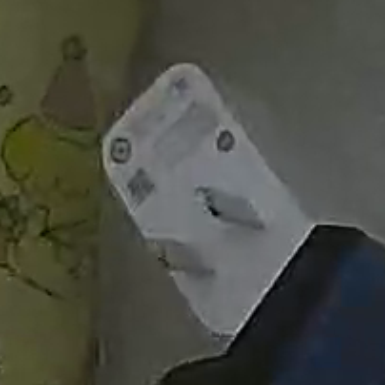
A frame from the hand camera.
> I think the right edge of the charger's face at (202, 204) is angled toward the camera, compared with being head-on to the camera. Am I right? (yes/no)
Yes.
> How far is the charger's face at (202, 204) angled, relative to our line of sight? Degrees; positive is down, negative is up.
-7
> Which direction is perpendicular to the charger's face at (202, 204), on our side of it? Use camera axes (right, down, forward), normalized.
(-0.54, -0.11, -0.83)
